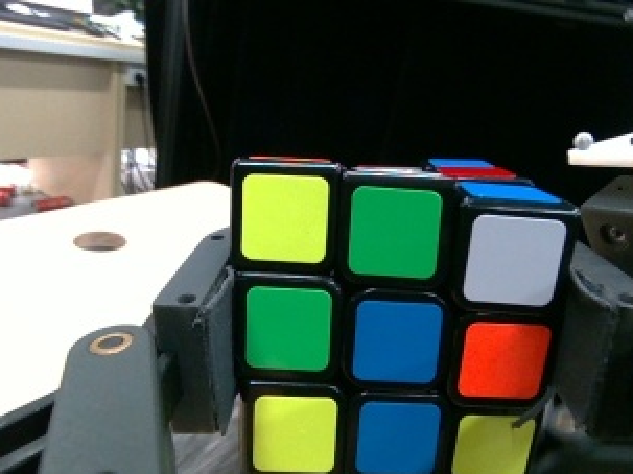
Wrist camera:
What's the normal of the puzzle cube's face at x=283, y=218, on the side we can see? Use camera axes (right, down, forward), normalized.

(-0.07, 0.19, -0.98)

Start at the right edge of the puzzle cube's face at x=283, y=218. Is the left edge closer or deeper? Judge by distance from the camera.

deeper

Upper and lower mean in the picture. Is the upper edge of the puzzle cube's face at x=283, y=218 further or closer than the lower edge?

closer

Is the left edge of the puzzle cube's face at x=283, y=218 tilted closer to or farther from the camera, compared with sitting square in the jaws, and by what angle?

farther from the camera by 2°

